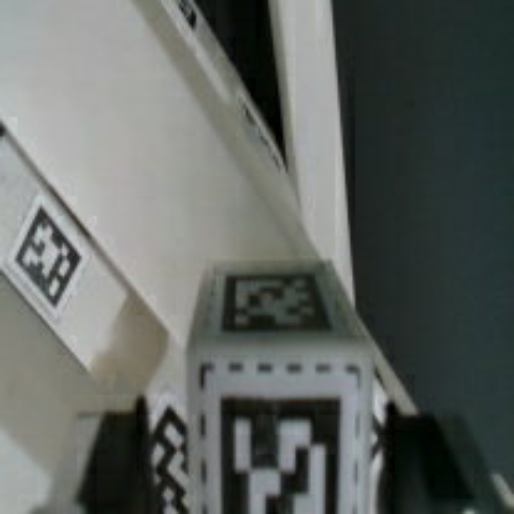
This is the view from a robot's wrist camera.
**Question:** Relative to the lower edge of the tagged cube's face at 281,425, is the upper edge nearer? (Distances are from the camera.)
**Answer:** yep

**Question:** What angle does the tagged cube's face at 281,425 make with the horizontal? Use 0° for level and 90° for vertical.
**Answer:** 7 degrees

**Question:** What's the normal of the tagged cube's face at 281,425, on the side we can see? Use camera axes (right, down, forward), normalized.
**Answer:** x=0.05, y=0.33, z=-0.94

